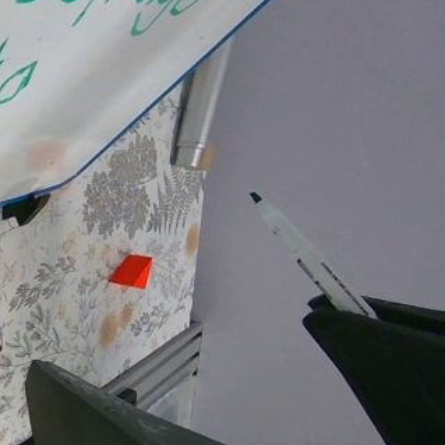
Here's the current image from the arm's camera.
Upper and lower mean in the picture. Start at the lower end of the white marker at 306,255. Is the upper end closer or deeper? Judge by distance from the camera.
closer
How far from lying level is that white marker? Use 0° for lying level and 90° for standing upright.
38 degrees
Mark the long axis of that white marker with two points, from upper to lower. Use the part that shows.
252,192 and 365,323
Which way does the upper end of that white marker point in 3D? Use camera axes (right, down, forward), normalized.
(-0.59, -0.79, -0.14)
